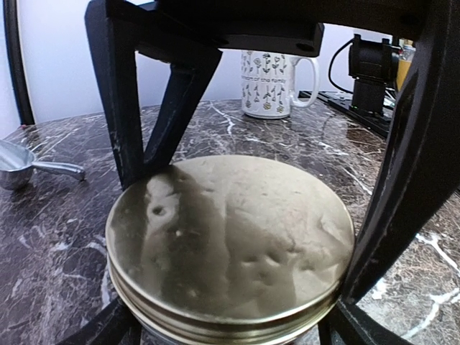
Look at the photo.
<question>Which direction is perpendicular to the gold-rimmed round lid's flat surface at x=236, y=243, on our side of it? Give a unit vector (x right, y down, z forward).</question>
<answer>x=0.02, y=-0.88, z=-0.48</answer>
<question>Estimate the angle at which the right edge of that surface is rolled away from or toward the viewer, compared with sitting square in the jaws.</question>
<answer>2 degrees away</answer>
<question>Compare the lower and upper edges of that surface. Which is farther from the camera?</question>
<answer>upper</answer>
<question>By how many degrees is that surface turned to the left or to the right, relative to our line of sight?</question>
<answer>3 degrees right</answer>
